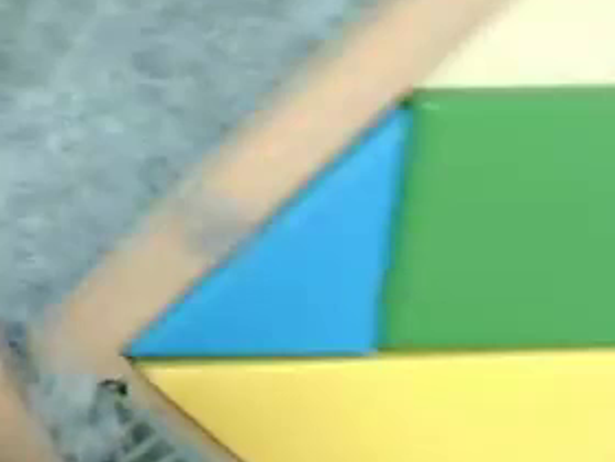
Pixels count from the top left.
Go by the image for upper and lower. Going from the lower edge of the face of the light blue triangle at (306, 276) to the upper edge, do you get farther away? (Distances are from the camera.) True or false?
false
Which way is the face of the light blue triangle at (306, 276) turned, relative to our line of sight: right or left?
right
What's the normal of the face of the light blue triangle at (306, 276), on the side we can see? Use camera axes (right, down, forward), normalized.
[0.23, 0.31, -0.92]
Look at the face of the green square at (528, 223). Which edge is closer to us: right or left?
left
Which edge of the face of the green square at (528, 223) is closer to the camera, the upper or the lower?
upper
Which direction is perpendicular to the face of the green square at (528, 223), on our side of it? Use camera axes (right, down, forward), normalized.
[0.25, 0.33, -0.91]
